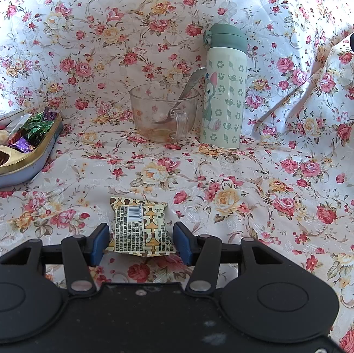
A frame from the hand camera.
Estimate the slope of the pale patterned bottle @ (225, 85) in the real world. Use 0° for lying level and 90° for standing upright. 72 degrees
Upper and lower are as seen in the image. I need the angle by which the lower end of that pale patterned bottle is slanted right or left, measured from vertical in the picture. left by 2 degrees
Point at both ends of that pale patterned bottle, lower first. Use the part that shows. (220, 147) and (224, 24)
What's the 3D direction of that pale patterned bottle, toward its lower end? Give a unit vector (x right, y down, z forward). x=-0.08, y=0.93, z=0.36
